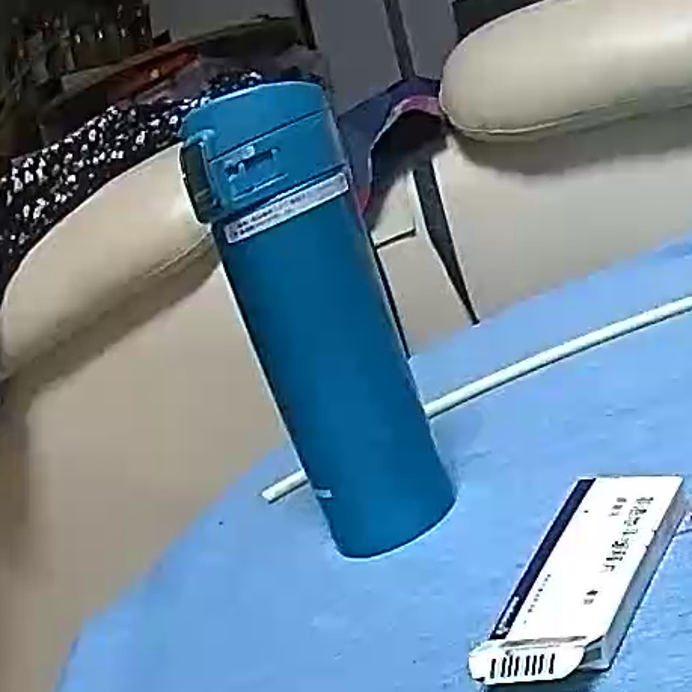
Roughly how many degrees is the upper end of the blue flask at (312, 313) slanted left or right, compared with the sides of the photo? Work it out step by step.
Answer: Ends: upper (240, 83); lower (403, 544)
Result: 19° left
